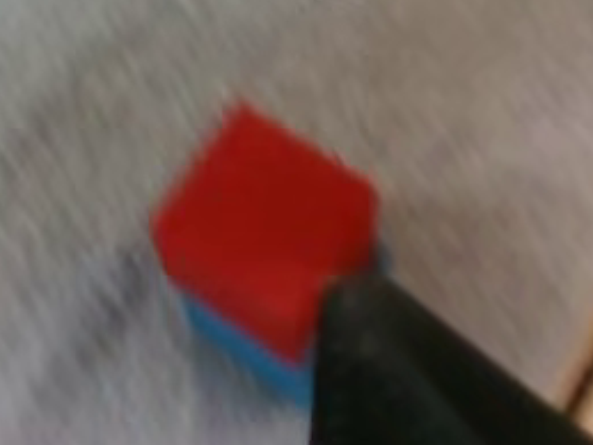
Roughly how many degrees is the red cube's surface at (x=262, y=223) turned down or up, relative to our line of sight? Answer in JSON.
{"direction": "up", "degrees": 17}
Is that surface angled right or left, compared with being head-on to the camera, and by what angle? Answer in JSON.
{"direction": "left", "degrees": 4}
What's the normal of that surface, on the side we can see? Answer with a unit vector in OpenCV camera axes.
x=-0.05, y=-0.30, z=-0.95
